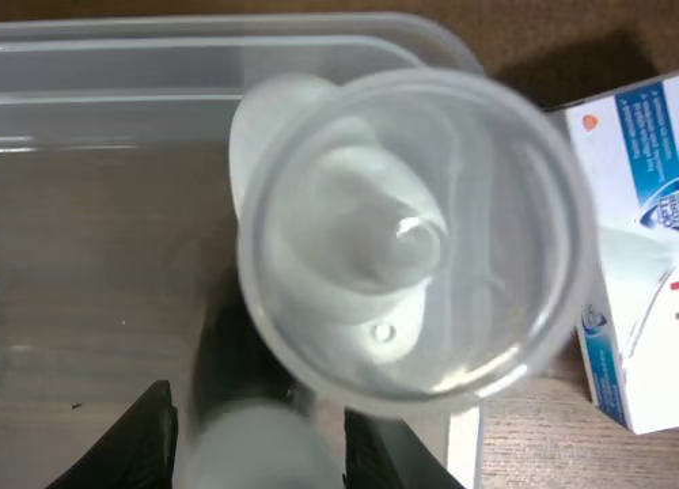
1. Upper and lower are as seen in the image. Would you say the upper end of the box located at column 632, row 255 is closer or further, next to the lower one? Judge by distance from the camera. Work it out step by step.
Ends: upper column 636, row 81; lower column 630, row 431
Axis, lower to upper (right, down, forward): (-0.09, -0.98, -0.19)
Result: Closer
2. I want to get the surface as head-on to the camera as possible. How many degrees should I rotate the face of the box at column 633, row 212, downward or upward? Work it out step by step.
Normal (right, down, forward): (0.08, 0.14, -0.99)
Result: Turn it upward by 5°
